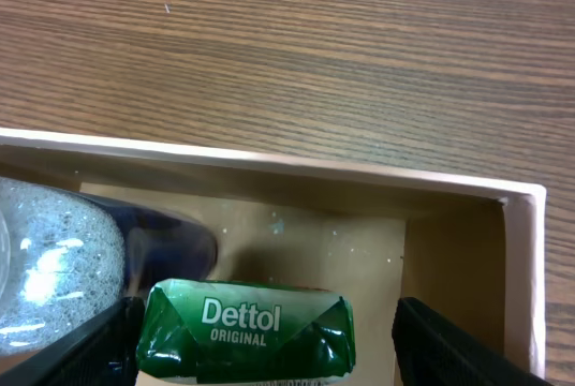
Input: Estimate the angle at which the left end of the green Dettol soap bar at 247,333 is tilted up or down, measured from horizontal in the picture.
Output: up by 1 degree
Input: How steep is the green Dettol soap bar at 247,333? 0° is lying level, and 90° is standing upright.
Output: 8 degrees
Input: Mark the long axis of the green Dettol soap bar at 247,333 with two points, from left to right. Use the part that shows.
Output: 140,331 and 353,335
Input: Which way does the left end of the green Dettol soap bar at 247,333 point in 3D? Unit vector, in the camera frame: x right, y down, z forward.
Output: x=-1.00, y=-0.03, z=-0.08
